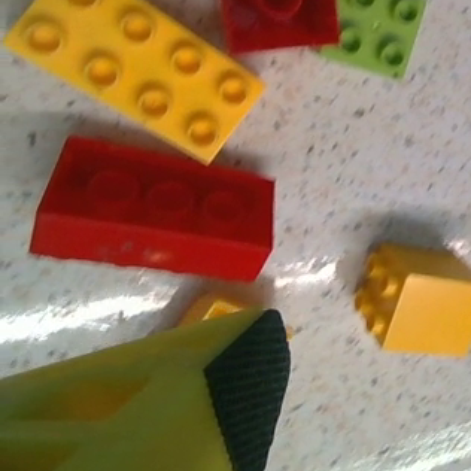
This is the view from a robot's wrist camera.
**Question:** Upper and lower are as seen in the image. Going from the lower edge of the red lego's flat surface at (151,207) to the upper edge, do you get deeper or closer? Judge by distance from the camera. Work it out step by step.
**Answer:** Normal (right, down, forward): (0.28, -0.61, -0.74)
Result: Deeper.

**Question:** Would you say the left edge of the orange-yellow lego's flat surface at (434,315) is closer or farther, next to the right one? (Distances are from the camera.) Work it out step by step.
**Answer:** Normal (right, down, forward): (0.09, 0.38, -0.92)
Result: Closer.

